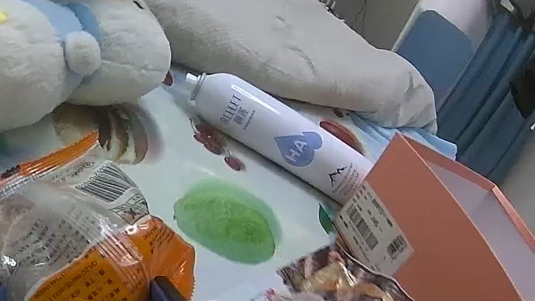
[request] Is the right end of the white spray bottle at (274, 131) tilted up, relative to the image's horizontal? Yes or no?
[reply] no
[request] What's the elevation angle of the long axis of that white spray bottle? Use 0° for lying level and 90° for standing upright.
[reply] 1°
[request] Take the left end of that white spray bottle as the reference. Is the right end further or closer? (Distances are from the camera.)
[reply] further
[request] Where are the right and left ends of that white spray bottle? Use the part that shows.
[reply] (360, 187) and (183, 80)
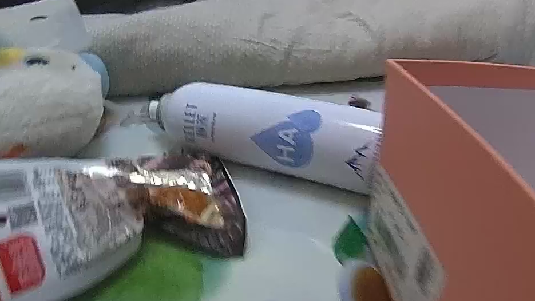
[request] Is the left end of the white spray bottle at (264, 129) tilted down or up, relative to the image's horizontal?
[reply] up
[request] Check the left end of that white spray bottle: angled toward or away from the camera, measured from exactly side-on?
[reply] away
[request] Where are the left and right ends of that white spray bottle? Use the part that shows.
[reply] (149, 104) and (376, 159)
